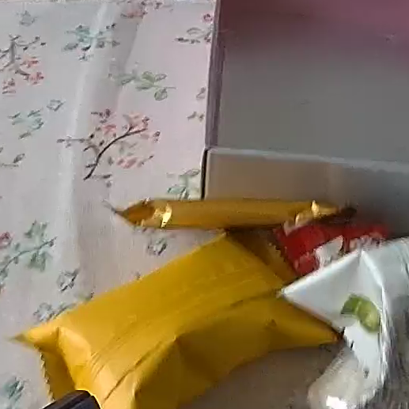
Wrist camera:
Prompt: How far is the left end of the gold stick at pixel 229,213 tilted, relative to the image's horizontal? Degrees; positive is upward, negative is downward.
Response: -1

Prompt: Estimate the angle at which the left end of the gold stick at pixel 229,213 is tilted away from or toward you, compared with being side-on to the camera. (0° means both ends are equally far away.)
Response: Away from me by 5°.

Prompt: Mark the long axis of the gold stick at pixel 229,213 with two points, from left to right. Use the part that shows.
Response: 118,215 and 341,212

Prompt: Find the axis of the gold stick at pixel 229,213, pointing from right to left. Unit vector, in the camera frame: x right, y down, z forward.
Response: [-0.99, 0.02, 0.13]

